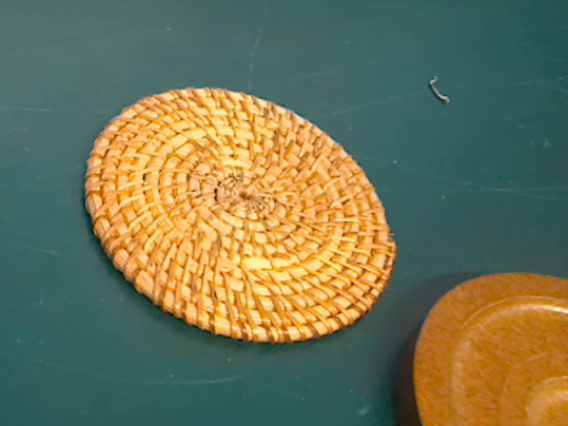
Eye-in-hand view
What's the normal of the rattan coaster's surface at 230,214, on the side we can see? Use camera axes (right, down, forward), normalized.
[0.33, -0.62, -0.71]
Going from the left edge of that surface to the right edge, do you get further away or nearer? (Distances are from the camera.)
further away
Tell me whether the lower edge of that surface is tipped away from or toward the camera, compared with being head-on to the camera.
toward the camera
